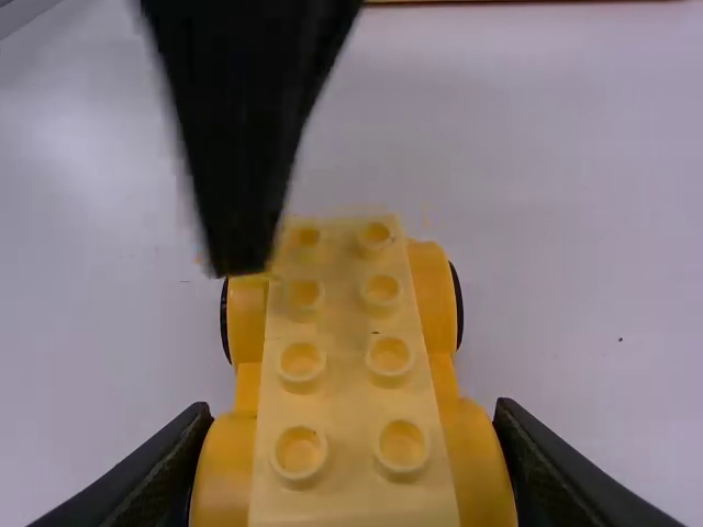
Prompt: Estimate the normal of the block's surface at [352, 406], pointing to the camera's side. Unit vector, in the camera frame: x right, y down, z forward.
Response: [-0.02, -0.68, -0.73]

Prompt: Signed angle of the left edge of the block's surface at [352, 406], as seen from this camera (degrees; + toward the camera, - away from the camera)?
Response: -1

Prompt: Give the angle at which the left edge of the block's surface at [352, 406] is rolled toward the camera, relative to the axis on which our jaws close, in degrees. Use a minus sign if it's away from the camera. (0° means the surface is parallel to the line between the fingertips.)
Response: 0

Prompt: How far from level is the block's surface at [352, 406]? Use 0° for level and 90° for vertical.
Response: 1°

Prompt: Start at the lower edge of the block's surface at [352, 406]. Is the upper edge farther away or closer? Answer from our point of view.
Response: Farther away

